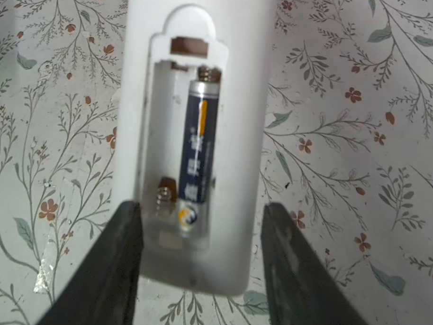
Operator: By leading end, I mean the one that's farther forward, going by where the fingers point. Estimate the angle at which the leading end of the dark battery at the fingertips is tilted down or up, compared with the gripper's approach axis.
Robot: Up by 62 deg.
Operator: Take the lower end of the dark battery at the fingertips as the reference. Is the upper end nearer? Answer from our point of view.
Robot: Yes.
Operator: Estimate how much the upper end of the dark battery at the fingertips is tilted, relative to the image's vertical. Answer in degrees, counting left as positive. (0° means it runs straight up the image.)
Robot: -7
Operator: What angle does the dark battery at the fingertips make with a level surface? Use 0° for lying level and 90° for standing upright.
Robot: 33 deg.
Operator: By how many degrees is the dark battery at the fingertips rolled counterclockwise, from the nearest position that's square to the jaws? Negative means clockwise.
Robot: -9
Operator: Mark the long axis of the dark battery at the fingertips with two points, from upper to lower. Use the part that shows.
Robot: (208, 67) and (191, 202)
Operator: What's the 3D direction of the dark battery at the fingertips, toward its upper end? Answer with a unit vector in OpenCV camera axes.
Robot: x=0.15, y=-0.94, z=-0.31
